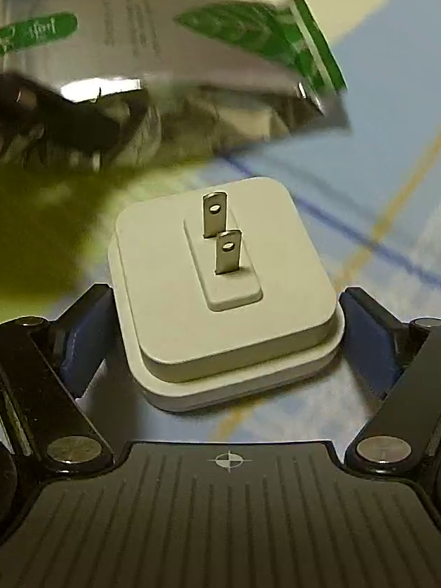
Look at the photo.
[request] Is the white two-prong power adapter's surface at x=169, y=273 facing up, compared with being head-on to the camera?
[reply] Yes
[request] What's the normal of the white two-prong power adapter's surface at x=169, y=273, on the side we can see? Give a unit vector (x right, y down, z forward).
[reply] (-0.01, -0.44, -0.90)
